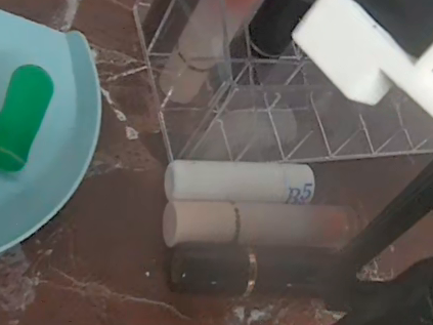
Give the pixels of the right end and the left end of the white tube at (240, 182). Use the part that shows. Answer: (315, 186) and (164, 178)
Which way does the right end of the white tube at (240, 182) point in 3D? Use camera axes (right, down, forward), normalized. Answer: (0.92, 0.06, 0.38)
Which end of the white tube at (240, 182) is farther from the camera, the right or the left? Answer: The right end
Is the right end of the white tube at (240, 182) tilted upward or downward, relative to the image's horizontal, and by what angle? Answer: 3 deg downward
